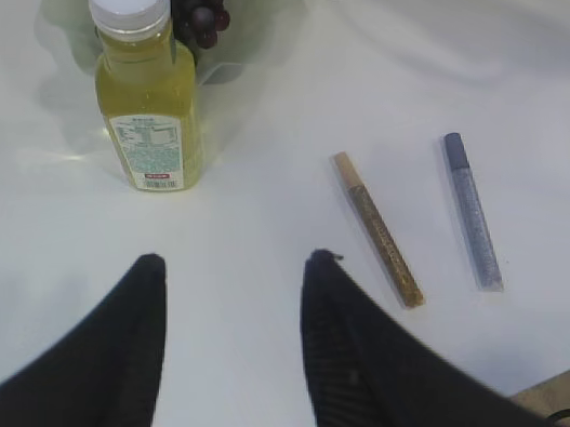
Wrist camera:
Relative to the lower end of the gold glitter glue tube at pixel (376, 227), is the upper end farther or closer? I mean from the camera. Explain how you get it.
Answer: Ends: upper (339, 154); lower (416, 306)
Axis, lower to upper (right, down, forward): [-0.37, -0.88, 0.29]
Result: farther
